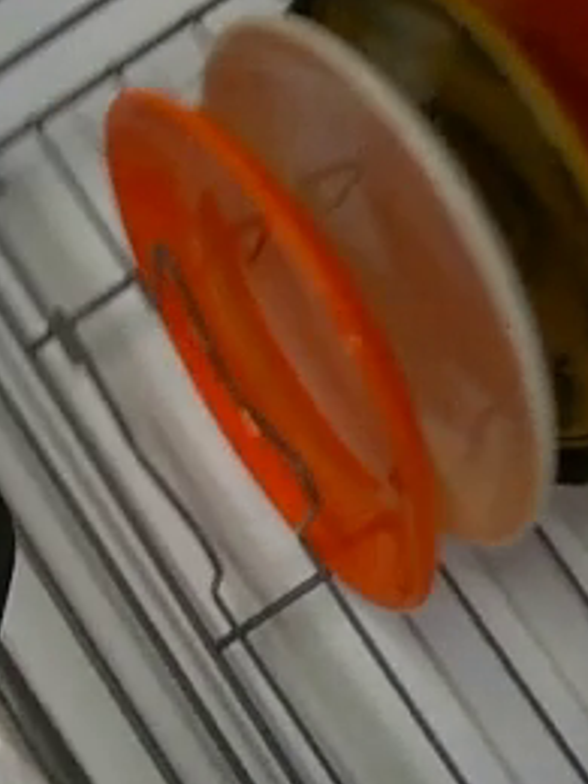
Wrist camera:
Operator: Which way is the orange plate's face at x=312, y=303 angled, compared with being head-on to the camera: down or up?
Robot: Down.
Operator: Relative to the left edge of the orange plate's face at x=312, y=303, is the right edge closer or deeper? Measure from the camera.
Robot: Closer.
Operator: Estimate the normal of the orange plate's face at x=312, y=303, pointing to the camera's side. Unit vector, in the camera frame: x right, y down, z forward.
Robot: [-0.82, 0.49, -0.29]
